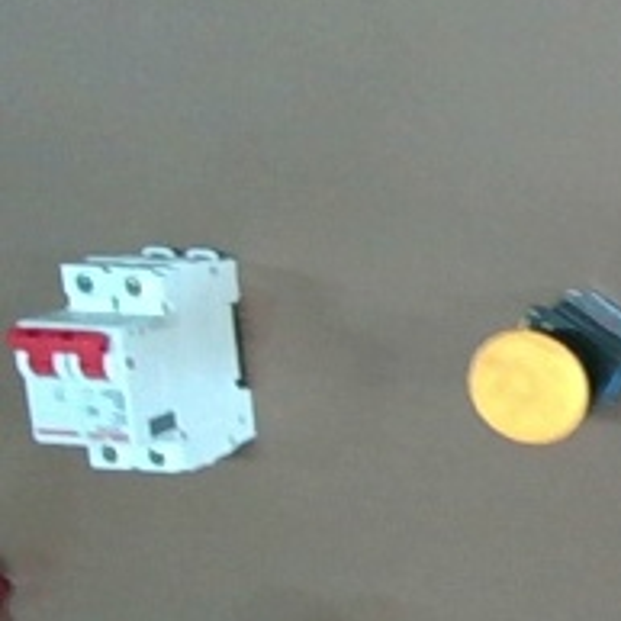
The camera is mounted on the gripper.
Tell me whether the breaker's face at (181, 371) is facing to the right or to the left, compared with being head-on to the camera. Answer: Right.
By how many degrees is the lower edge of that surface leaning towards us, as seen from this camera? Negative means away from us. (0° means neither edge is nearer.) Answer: -7
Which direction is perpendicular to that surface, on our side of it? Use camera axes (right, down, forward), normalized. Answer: (0.83, 0.06, -0.56)
